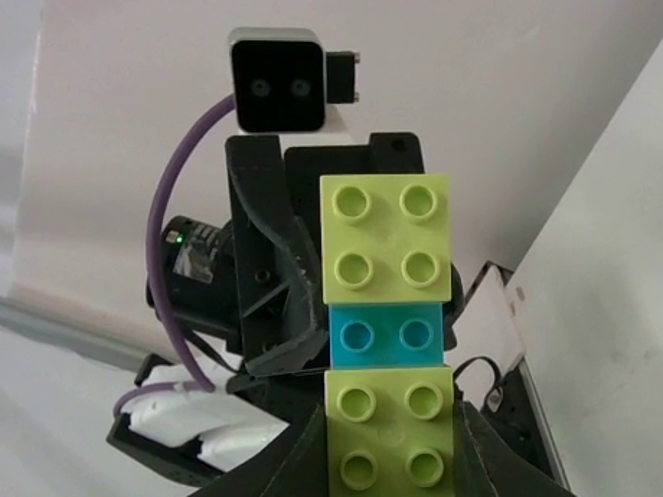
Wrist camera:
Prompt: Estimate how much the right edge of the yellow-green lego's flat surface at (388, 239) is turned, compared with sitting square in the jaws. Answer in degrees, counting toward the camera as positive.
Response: -6

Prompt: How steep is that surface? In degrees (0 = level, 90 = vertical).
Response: 80°

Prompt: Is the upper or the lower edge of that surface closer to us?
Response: The lower edge

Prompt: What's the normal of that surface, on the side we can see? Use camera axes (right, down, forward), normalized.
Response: (-0.04, -0.14, -0.99)

